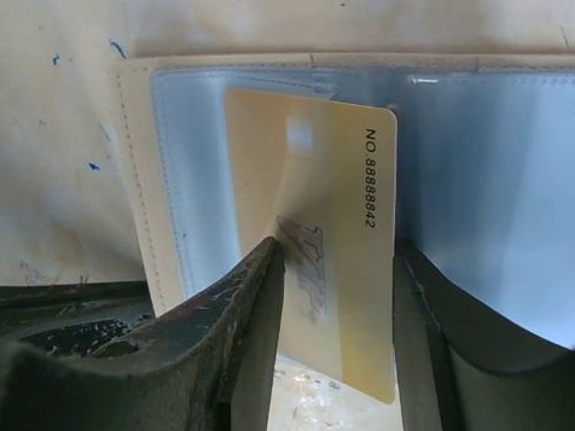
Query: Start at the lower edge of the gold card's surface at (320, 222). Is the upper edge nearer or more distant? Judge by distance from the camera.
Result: nearer
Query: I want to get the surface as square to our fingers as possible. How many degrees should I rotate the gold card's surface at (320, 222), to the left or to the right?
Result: turn it 37 degrees to the right
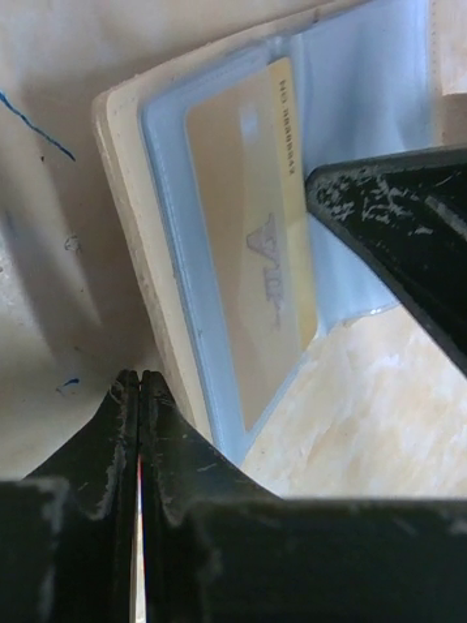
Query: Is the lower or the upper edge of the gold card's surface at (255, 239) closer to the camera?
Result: the upper edge
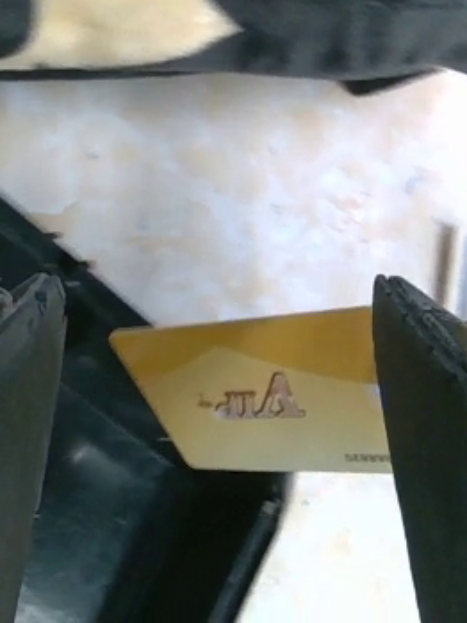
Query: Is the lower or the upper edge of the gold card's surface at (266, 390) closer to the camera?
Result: the upper edge
